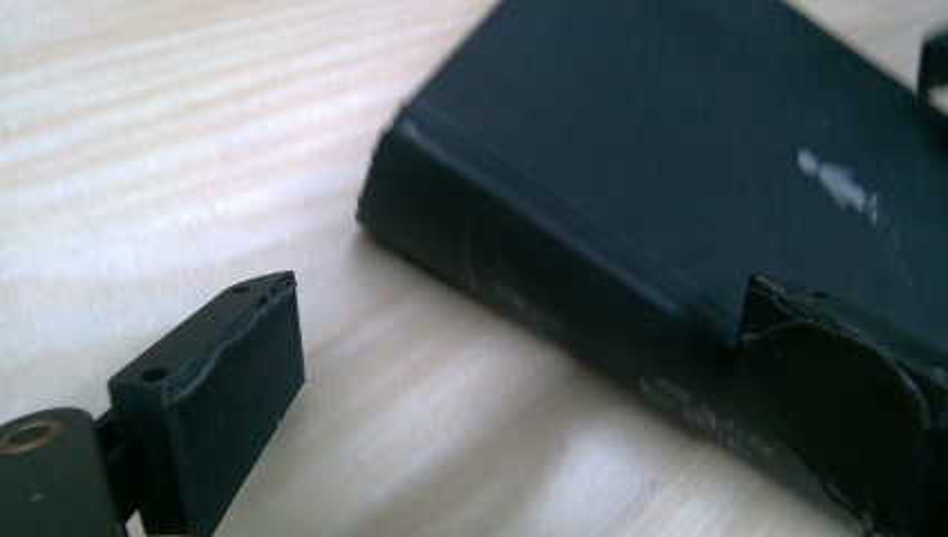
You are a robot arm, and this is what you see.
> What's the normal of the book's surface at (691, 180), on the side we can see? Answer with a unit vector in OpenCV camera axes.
x=0.29, y=-0.39, z=-0.87
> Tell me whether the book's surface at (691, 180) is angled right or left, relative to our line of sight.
right
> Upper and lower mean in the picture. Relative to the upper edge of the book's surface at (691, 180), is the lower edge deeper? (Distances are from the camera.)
no
